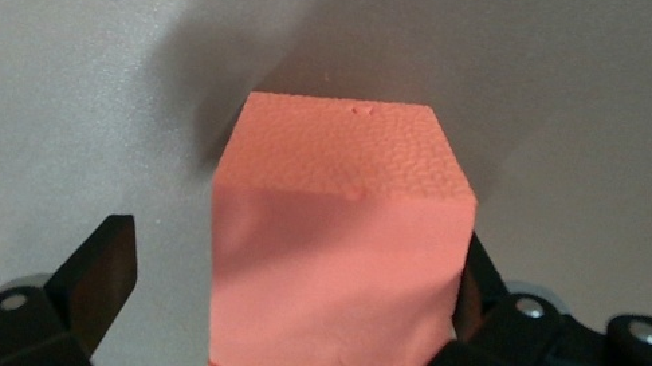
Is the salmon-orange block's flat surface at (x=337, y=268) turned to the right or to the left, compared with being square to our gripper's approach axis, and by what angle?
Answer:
To the left by 1 deg.
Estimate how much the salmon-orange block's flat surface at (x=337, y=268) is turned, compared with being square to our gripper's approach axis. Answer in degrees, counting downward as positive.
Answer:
11
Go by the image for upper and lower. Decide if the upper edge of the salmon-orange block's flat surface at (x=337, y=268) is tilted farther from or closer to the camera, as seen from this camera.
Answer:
Closer to the camera.
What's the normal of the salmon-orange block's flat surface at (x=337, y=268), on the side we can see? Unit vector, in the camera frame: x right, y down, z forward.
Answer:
(-0.02, 0.50, -0.87)
